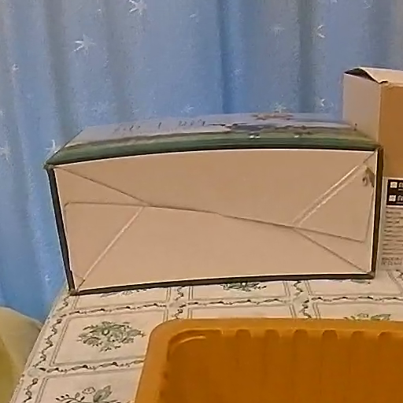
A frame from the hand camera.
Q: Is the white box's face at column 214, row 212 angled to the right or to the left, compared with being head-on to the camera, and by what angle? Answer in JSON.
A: {"direction": "right", "degrees": 2}
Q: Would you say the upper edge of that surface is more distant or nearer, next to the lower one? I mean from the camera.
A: nearer
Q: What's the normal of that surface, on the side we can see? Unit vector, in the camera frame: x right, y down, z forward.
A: x=0.01, y=0.24, z=-0.97
